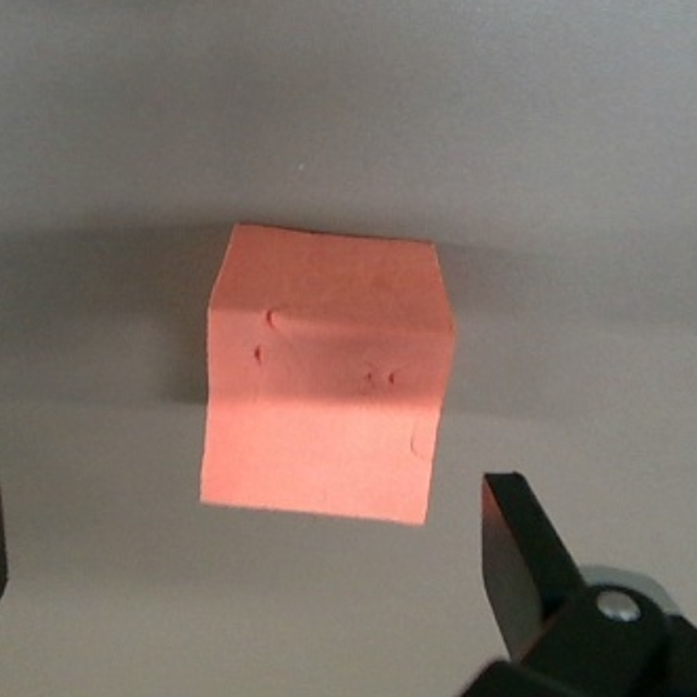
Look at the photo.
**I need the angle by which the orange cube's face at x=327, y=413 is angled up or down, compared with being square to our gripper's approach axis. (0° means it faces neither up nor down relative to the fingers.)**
9° down

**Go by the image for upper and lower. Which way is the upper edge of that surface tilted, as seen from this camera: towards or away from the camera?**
Towards

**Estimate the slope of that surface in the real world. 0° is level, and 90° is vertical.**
4°

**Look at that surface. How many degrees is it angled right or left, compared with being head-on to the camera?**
4° left

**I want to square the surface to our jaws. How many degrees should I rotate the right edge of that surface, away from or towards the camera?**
Turn it 6° away from the camera

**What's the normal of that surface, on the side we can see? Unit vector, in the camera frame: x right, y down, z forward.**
x=-0.03, y=0.44, z=-0.90

